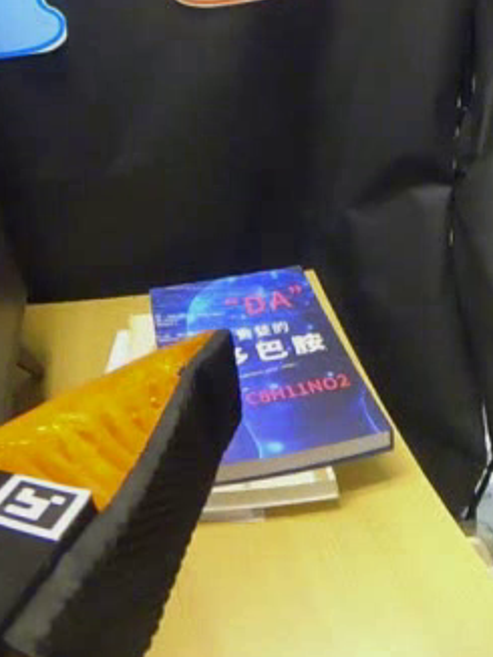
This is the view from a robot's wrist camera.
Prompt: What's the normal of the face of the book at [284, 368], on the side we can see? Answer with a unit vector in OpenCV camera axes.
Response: x=-0.17, y=-0.72, z=-0.67

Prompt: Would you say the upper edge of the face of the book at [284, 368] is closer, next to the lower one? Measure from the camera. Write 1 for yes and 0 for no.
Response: 0

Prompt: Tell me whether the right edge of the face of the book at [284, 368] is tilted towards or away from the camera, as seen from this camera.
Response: towards

